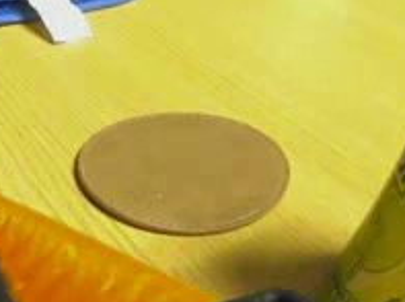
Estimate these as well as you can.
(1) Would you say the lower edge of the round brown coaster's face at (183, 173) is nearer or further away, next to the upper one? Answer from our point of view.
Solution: nearer
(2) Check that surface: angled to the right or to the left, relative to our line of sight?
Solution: right
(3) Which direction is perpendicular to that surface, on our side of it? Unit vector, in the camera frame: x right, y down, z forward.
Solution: (0.18, -0.80, -0.57)
